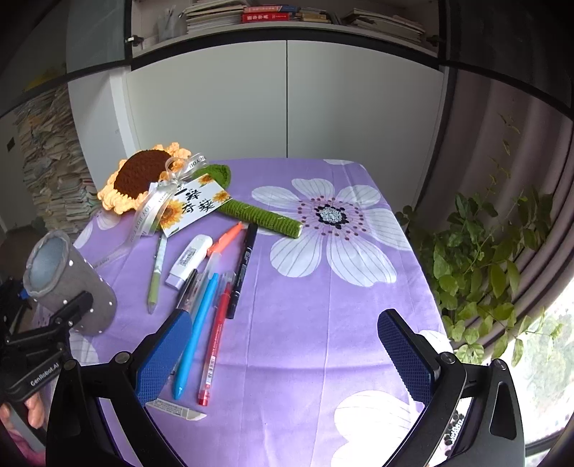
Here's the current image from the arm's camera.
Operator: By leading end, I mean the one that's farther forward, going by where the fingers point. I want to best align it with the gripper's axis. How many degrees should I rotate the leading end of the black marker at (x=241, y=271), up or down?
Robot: turn it down by 32 degrees
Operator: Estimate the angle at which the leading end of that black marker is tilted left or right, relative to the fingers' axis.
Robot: right by 7 degrees
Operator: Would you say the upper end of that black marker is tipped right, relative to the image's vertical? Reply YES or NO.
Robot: YES
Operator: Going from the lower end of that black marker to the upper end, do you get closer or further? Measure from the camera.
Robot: further
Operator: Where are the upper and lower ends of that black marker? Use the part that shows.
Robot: (x=254, y=223) and (x=229, y=318)
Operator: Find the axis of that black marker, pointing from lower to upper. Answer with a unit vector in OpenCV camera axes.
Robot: [0.09, -0.69, 0.72]
